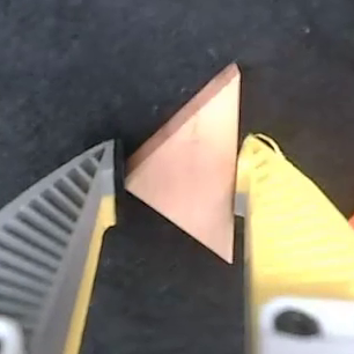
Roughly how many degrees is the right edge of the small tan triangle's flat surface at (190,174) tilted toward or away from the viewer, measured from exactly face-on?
0°

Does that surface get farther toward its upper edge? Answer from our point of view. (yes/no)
no

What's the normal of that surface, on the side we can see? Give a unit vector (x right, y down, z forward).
[-0.02, 0.42, -0.91]

